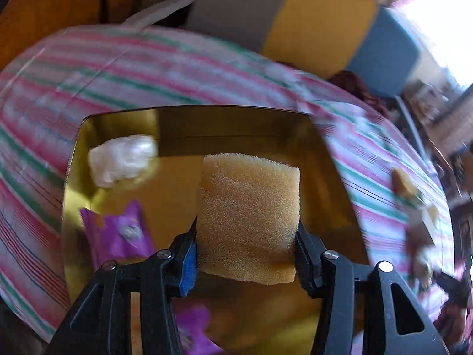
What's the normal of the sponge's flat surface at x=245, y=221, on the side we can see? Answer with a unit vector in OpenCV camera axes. [0.05, -0.26, -0.97]
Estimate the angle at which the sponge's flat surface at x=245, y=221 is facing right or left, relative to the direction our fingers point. 6 degrees right
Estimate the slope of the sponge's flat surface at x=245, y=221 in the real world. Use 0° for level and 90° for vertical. 16 degrees
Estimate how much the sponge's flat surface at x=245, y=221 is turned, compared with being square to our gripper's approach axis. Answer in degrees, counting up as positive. 34
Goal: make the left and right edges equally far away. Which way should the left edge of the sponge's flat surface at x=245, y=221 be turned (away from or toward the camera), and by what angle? Turn it 5 degrees away from the camera
